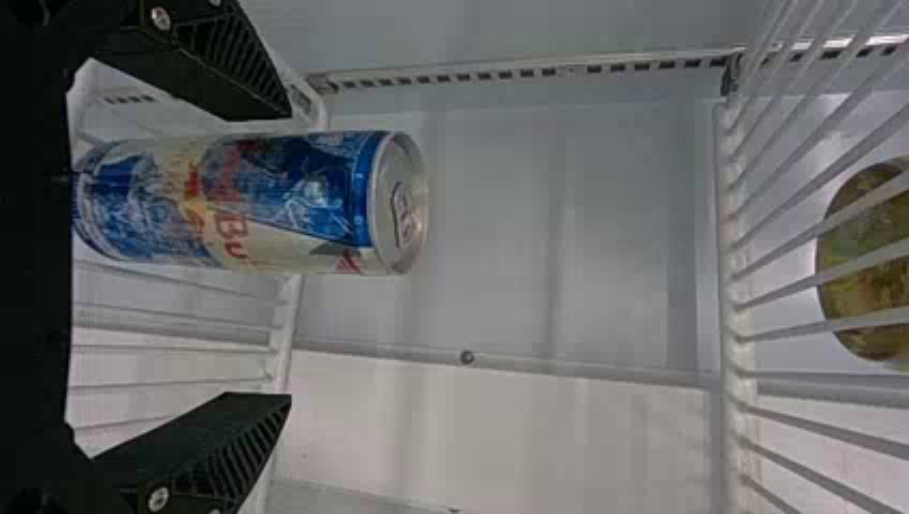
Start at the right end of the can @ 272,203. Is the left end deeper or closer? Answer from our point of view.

Deeper.

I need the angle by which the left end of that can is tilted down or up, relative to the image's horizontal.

Down by 1°.

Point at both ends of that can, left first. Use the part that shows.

72,205 and 427,202

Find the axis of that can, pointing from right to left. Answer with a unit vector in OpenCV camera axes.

x=-0.97, y=-0.02, z=0.24

